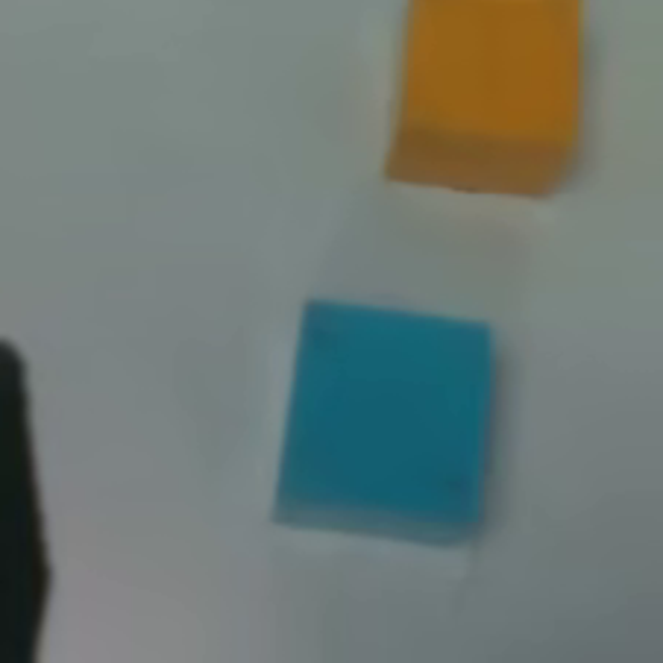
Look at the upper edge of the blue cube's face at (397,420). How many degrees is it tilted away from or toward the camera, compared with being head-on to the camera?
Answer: away by 8°
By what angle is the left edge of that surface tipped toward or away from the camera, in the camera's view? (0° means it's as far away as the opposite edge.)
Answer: toward by 7°
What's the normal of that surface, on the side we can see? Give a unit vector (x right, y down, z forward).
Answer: [0.09, -0.19, -0.98]
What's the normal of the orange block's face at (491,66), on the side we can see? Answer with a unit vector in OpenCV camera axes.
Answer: [0.13, -0.24, -0.96]
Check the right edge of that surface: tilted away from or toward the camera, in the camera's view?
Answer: away
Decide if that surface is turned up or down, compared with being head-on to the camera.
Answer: up
